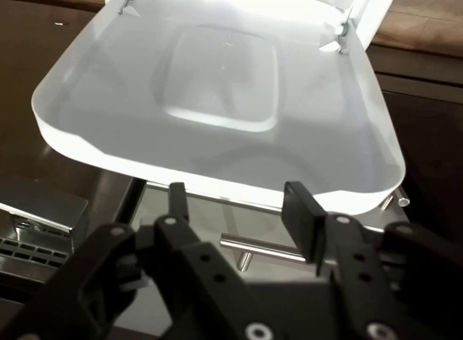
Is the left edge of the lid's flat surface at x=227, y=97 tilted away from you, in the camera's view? No.
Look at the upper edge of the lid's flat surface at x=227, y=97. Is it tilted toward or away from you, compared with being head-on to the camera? Away from me.
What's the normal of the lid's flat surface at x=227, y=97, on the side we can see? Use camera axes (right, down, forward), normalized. x=0.22, y=-0.67, z=-0.71
